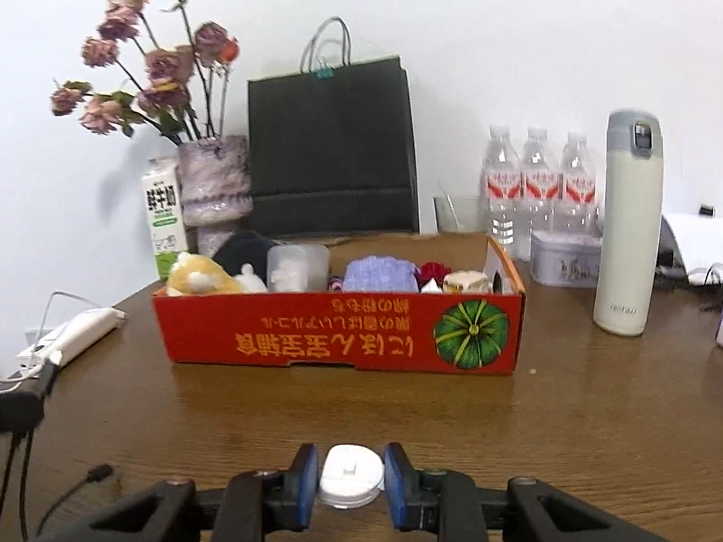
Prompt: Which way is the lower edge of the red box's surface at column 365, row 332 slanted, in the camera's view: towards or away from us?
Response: away

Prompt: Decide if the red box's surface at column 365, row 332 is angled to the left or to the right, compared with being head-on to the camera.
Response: left

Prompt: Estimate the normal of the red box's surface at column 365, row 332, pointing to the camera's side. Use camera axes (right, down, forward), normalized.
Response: (-0.17, 0.33, -0.93)

